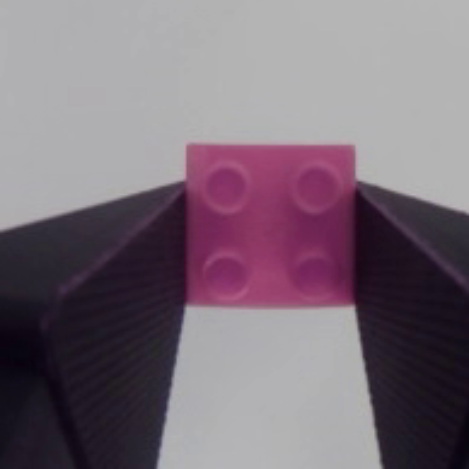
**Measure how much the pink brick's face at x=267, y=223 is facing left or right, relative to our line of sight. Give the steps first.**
Normal (right, down, forward): x=-0.06, y=0.19, z=-0.98
Result: 0°

